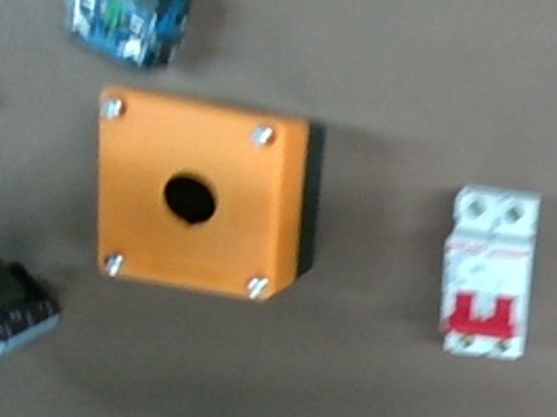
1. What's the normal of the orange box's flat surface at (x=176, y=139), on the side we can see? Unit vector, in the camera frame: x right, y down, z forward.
[-0.39, 0.12, -0.91]
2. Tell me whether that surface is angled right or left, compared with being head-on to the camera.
left
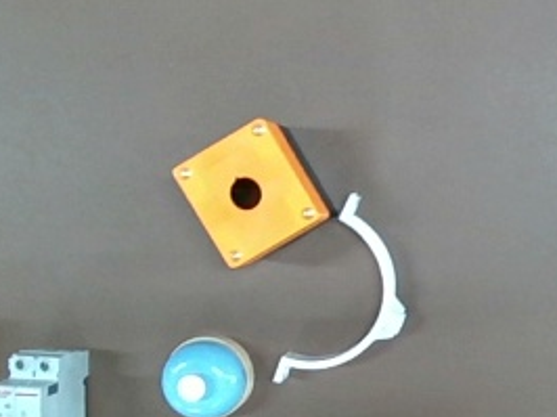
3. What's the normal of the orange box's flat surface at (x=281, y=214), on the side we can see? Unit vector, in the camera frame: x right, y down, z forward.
[-0.28, 0.05, -0.96]
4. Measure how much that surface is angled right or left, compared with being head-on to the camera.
left by 16°
